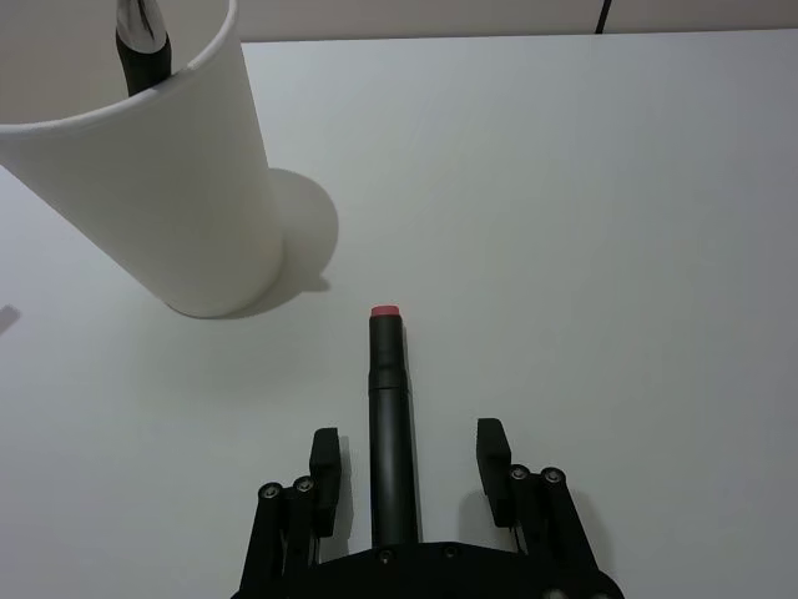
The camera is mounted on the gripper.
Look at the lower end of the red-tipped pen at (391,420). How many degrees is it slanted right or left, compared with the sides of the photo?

3° right

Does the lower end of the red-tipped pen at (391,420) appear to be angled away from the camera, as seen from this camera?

no

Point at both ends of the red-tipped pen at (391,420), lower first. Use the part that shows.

(397,546) and (386,306)

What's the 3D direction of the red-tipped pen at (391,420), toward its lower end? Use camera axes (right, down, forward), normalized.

[0.05, 0.87, -0.48]

